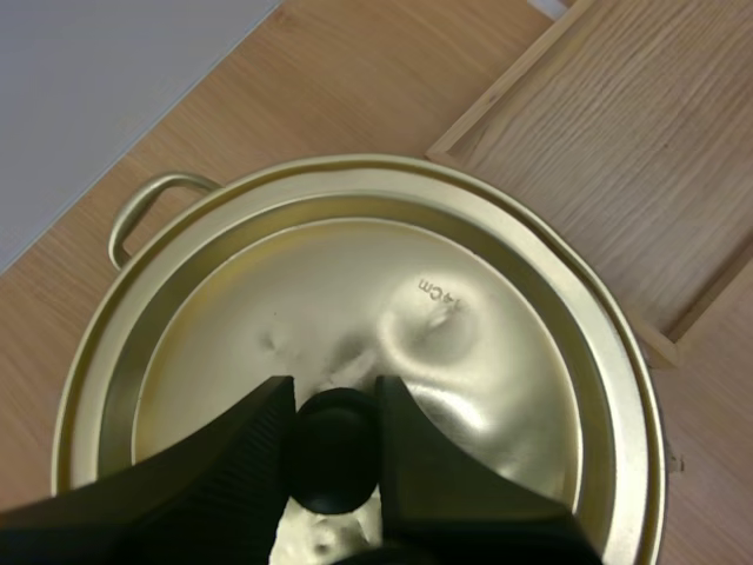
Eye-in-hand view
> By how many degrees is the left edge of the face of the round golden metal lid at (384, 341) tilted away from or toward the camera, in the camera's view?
5 degrees away.
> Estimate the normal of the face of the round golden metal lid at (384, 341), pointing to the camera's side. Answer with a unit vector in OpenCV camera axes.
[-0.11, -0.10, -0.99]
